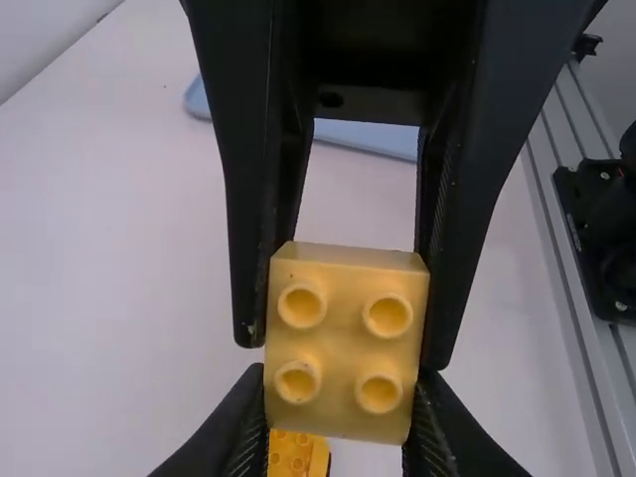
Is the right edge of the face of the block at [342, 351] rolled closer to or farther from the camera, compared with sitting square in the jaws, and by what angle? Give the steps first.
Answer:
Normal (right, down, forward): (-0.12, 0.19, -0.97)
Line between the fingertips: (1.00, -0.01, -0.03)
Result: 6° closer
